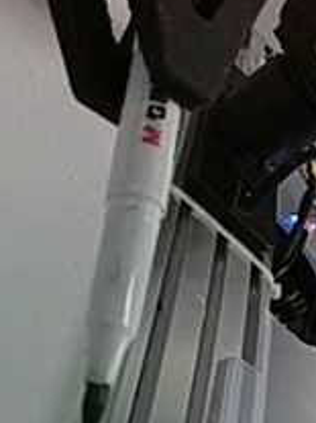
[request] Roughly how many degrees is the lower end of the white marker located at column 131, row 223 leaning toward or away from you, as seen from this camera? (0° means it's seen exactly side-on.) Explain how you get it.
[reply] Ends: lower column 100, row 397; upper column 160, row 50
Axis, upper to lower (right, down, forward): (-0.15, 0.91, -0.38)
Result: toward me by 22°
